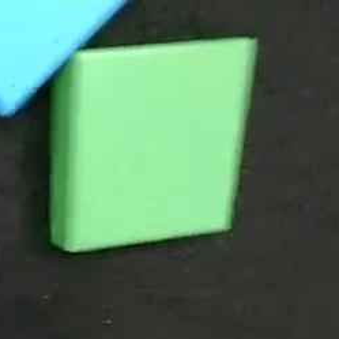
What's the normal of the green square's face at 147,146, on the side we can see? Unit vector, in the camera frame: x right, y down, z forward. [0.54, 0.15, -0.83]
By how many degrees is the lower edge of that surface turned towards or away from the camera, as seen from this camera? 8 deg away from the camera
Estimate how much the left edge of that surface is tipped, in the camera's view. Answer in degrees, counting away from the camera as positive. -31
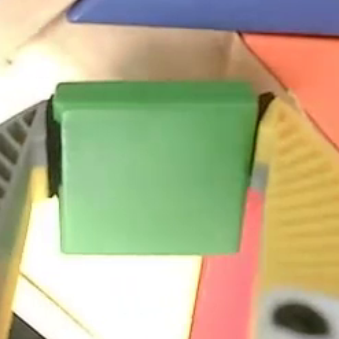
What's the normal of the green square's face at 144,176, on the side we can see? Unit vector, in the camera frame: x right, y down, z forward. [0.11, 0.57, -0.82]
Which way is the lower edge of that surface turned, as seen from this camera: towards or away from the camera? away from the camera
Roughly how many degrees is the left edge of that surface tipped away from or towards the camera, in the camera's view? 6 deg towards the camera
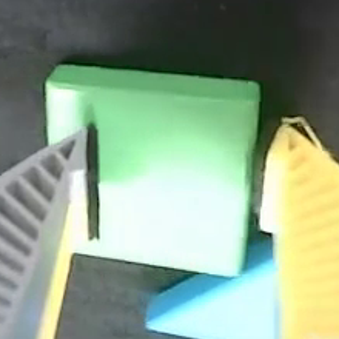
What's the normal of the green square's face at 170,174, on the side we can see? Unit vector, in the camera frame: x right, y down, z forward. [-0.11, 0.54, -0.84]
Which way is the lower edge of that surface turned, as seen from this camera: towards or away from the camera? away from the camera
